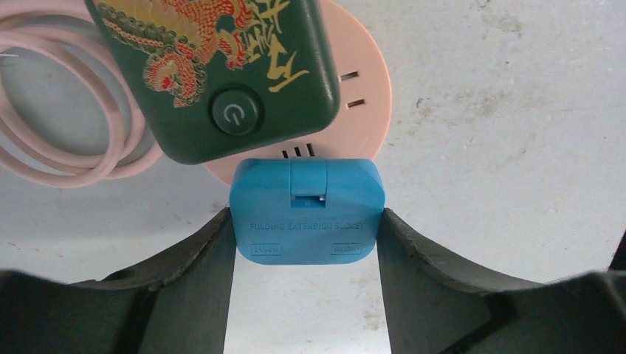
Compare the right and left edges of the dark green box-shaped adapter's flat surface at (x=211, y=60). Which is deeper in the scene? the left edge
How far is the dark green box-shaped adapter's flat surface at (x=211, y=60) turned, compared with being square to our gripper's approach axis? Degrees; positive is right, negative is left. -5
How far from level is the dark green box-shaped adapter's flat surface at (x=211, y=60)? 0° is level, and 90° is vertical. 5°
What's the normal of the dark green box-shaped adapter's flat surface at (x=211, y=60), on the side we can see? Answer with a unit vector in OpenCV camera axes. [-0.08, 0.39, -0.92]
